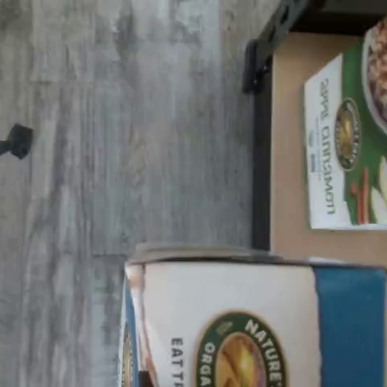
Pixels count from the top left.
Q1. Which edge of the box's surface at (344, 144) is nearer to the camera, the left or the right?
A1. right

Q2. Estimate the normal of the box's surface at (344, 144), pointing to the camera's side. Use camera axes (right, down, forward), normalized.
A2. [-0.99, 0.03, -0.16]

